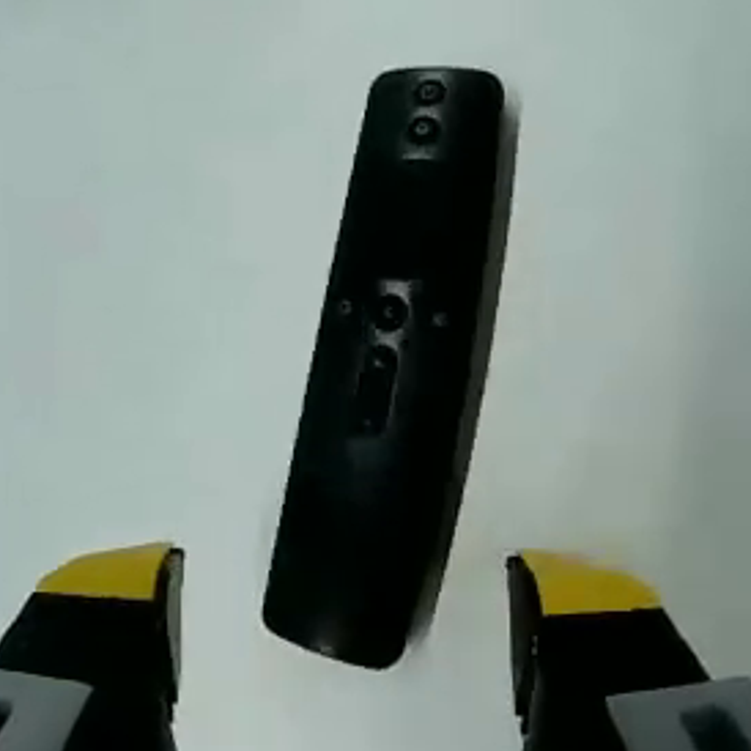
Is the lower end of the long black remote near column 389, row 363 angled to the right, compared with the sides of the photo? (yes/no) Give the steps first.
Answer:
Ends: lower column 331, row 660; upper column 437, row 63
Result: No
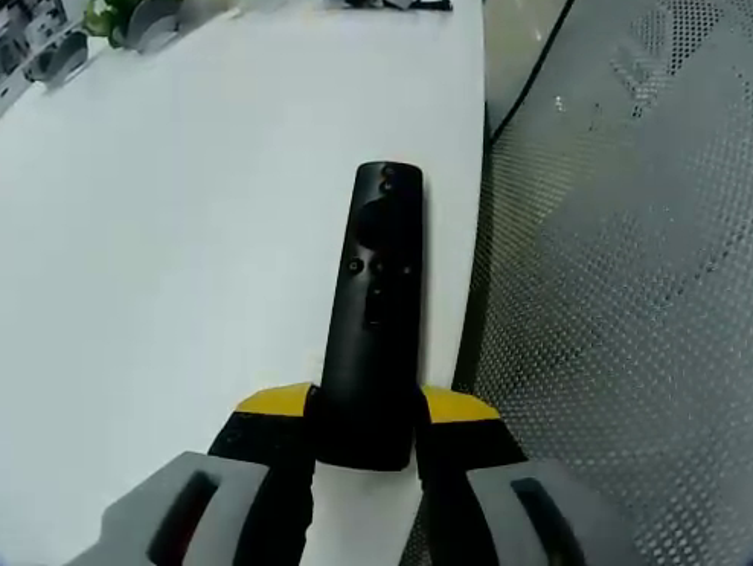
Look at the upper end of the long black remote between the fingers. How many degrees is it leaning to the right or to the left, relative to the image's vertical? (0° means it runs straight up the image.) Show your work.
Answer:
Ends: upper column 389, row 162; lower column 359, row 469
Result: 6 degrees right
